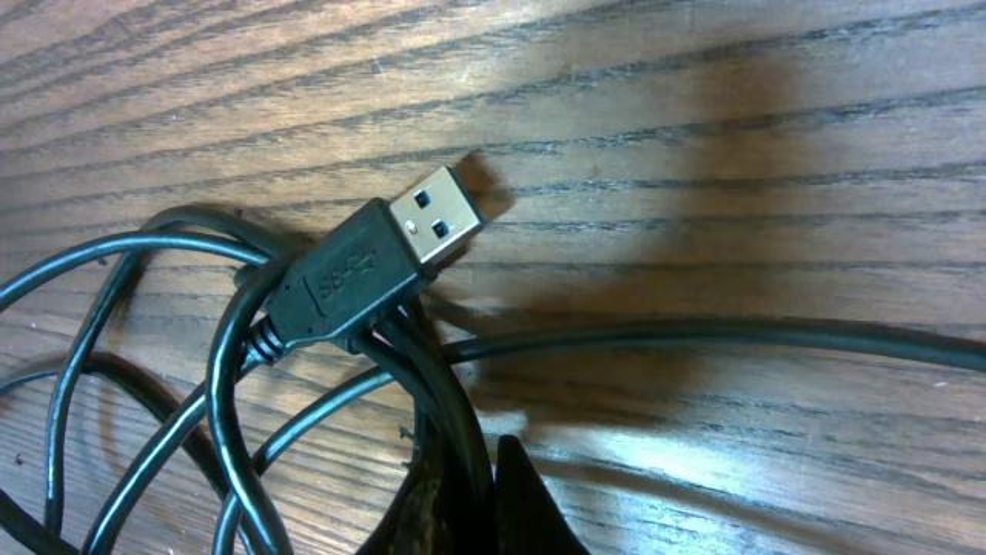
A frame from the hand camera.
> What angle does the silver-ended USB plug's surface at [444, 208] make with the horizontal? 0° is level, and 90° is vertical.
24 deg
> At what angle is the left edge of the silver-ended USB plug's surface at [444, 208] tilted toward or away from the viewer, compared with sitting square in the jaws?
3 deg away
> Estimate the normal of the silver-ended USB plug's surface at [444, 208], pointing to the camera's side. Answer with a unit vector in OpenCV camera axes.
[-0.06, 0.01, -1.00]
